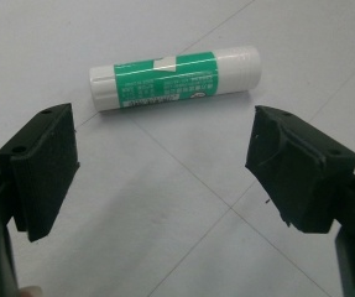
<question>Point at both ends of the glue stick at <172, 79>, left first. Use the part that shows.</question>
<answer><91, 91> and <259, 66></answer>
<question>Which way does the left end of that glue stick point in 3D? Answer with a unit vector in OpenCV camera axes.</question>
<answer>[-0.97, 0.16, -0.16]</answer>
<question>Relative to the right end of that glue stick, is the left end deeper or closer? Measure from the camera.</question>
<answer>Closer.</answer>
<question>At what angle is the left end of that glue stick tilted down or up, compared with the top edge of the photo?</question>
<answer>Down by 9 degrees.</answer>
